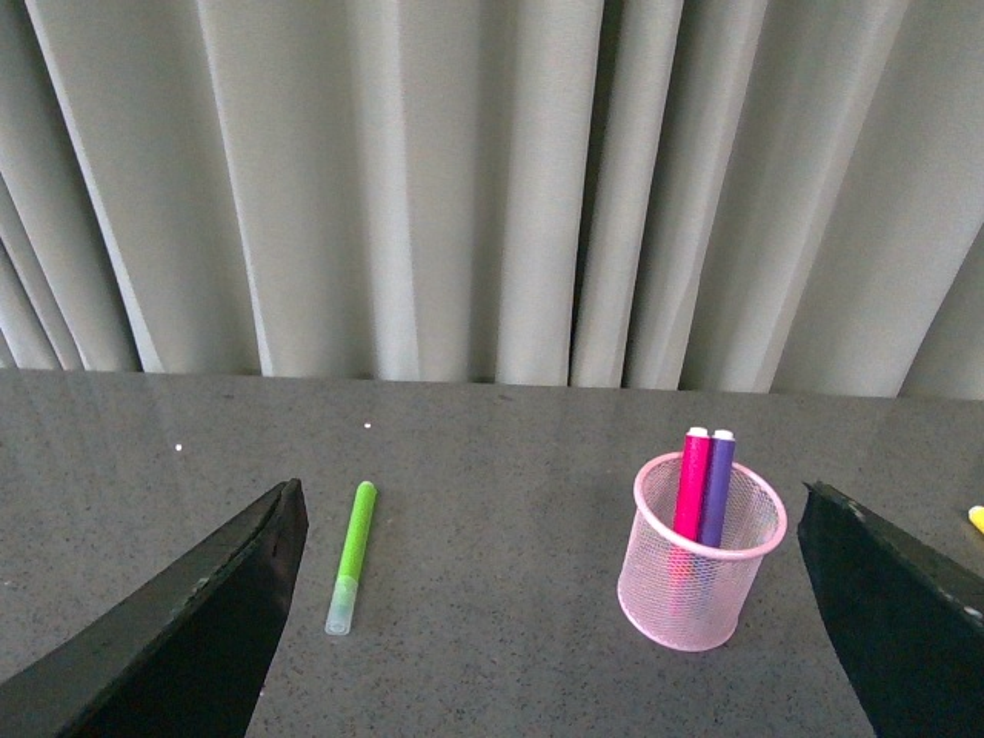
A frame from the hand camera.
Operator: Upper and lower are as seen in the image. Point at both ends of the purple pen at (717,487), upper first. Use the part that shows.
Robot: (725,430) and (708,545)
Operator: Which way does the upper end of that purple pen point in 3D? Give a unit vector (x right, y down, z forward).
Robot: x=0.14, y=-0.99, z=0.02
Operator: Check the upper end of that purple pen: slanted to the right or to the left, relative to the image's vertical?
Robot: To the right
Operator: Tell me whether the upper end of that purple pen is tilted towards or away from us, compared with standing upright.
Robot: Away from us
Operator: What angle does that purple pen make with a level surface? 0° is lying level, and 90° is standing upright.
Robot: 59°
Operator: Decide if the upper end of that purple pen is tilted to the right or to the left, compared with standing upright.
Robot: To the left
